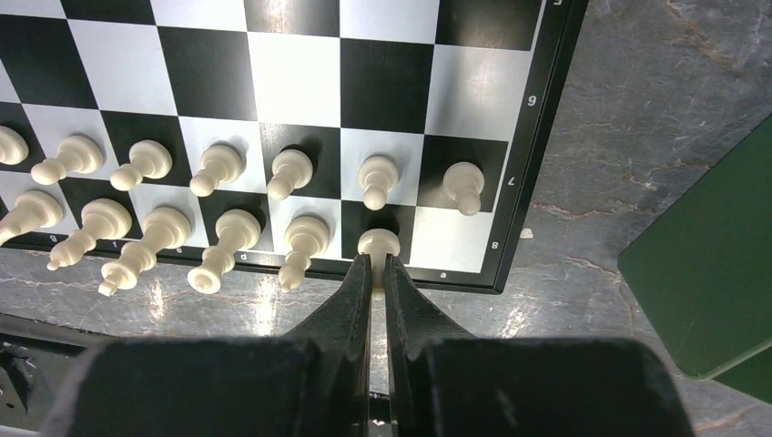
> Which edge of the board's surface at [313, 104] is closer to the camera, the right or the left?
right
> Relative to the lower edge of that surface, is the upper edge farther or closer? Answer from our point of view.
closer
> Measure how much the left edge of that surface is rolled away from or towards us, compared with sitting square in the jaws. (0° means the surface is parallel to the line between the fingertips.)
5 degrees away
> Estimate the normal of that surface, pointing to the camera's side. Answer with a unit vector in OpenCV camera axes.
x=-0.07, y=0.55, z=-0.83
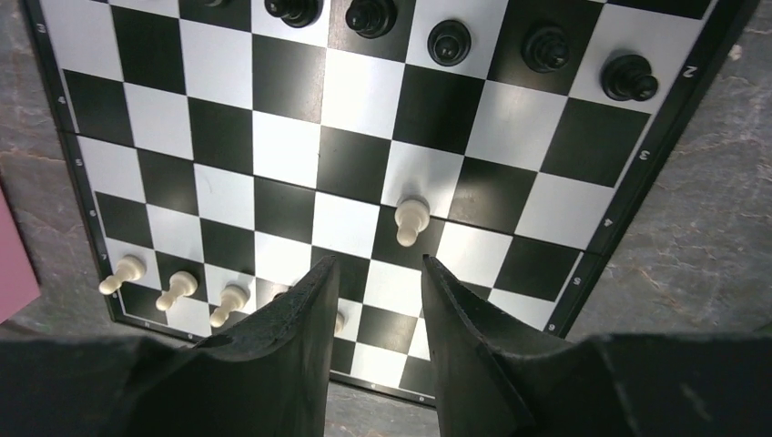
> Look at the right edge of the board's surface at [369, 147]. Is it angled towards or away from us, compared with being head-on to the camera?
towards
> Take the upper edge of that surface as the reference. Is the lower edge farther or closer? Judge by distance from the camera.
farther
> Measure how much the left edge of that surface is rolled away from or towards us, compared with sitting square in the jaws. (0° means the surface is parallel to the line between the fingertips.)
11 degrees away
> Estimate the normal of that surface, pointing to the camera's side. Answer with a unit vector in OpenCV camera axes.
x=-0.18, y=0.49, z=-0.85
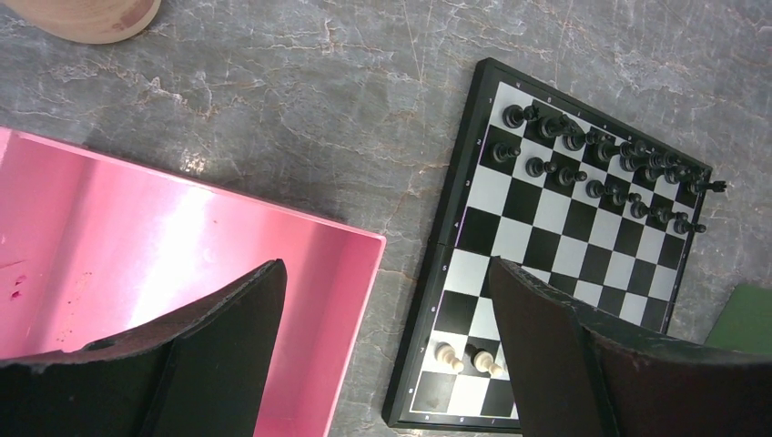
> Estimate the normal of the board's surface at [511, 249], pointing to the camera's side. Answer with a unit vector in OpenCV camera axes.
x=0.34, y=0.10, z=-0.94
